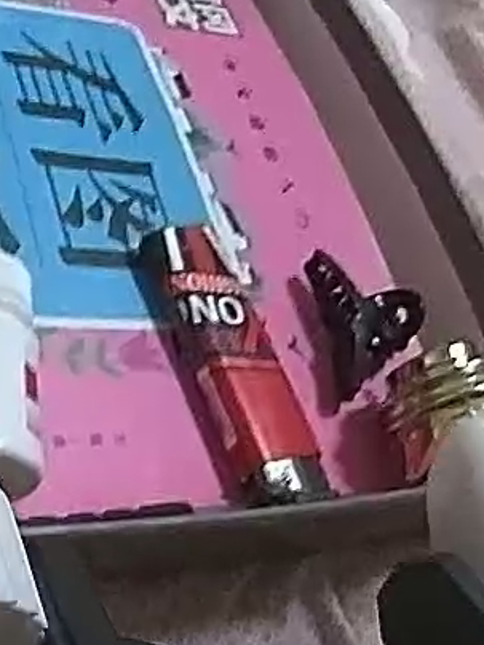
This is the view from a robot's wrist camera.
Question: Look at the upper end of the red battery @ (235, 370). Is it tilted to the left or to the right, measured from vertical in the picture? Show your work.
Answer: Ends: upper (163, 230); lower (301, 512)
Result: to the left

